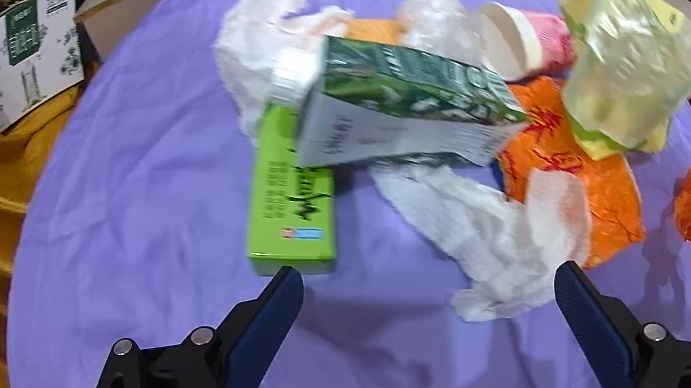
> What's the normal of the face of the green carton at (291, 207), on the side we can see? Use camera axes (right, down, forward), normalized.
(0.07, -0.44, -0.90)
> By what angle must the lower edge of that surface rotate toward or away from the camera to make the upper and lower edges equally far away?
turn it 24 degrees away from the camera
